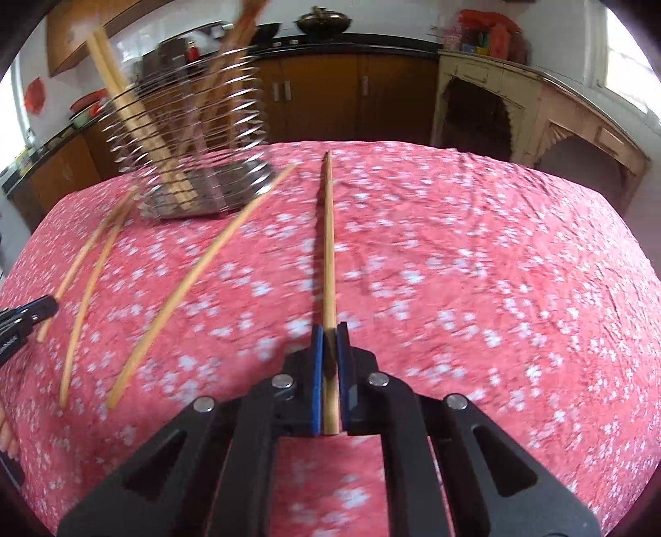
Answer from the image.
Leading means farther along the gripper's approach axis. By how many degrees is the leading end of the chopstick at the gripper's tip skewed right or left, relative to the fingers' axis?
1 degree left
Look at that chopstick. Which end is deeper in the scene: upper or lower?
Upper
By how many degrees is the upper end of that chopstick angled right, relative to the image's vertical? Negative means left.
-1
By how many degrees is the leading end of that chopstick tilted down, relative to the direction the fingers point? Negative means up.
-35
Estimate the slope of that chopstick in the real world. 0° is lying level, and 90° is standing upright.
0 degrees
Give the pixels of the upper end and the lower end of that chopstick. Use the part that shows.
column 327, row 151 and column 332, row 434
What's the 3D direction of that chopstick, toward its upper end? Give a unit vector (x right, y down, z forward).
(-0.01, -0.76, 0.64)
